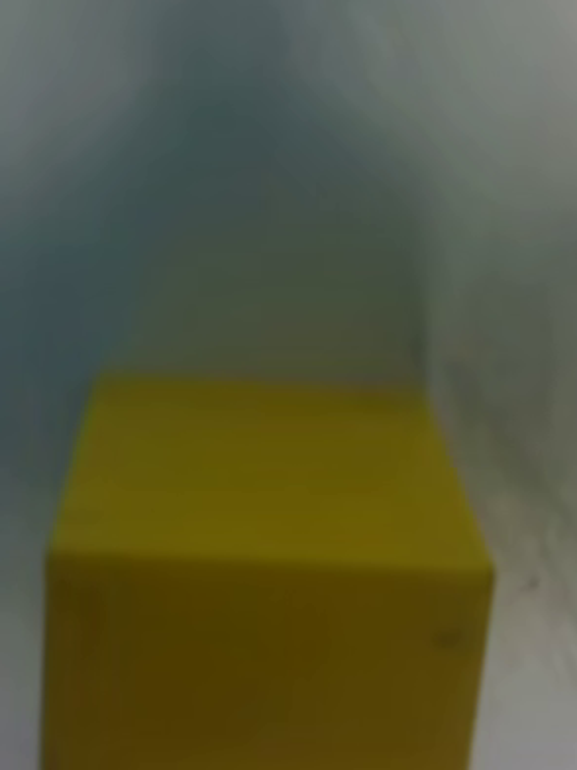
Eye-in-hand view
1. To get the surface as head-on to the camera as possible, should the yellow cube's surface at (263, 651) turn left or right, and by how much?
turn it left by 2 deg
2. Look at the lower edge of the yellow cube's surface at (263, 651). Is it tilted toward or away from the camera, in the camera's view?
away
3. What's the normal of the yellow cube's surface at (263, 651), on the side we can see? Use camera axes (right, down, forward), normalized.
[0.04, 0.32, -0.95]
